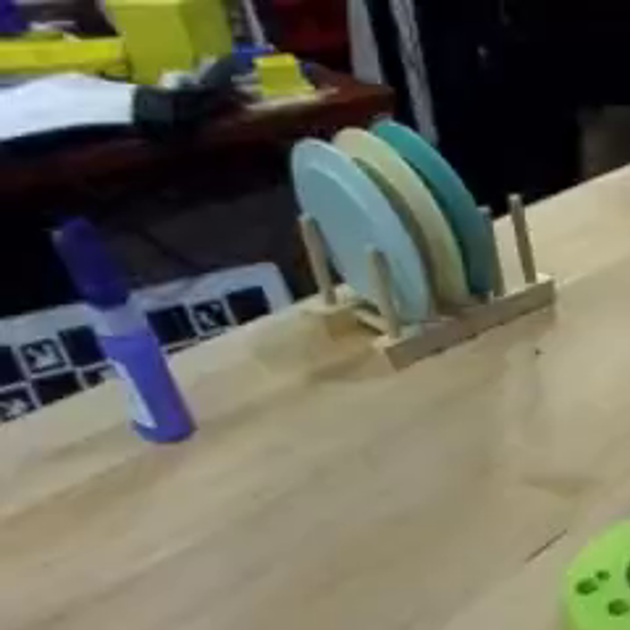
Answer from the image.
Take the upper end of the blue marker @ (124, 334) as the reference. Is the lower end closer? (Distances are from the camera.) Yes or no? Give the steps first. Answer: Ends: lower (175, 440); upper (69, 220)
Axis, upper to lower (right, down, forward): [0.26, 0.91, 0.33]
Result: no
